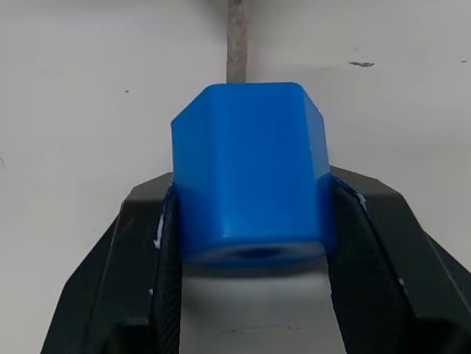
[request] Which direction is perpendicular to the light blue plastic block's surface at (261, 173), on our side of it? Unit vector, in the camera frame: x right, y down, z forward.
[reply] (0.10, -0.31, -0.95)
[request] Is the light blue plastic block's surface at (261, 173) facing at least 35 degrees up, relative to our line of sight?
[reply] Nope.
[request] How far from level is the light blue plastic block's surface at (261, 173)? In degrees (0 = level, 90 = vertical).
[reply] 5 degrees.
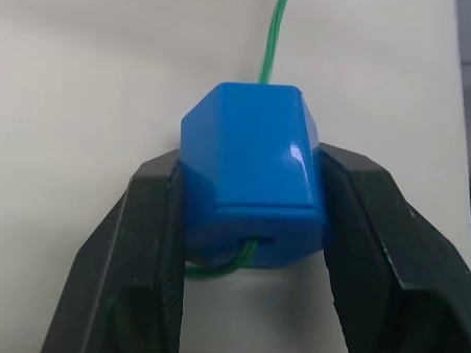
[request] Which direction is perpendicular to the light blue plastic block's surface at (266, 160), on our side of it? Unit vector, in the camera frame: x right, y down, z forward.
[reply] (0.09, -0.52, -0.85)
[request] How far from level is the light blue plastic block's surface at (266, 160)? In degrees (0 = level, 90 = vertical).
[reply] 12 degrees.
